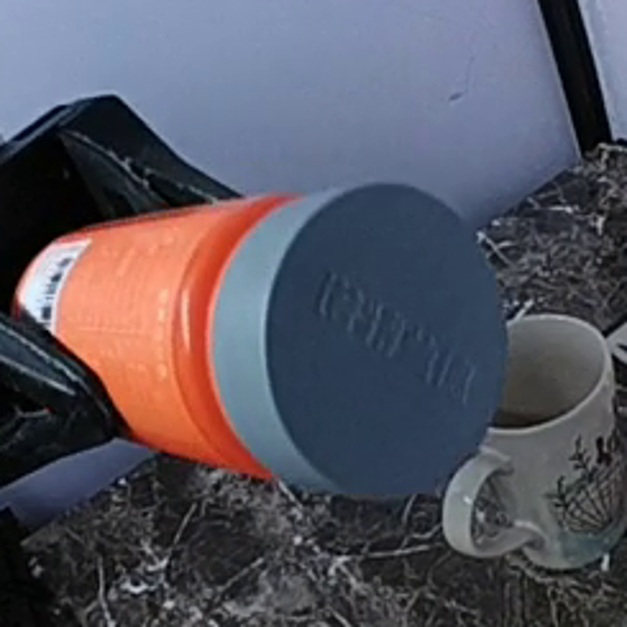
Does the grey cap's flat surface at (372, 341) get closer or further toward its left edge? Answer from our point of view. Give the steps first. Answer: Normal (right, down, forward): [0.52, -0.05, -0.85]
Result: closer
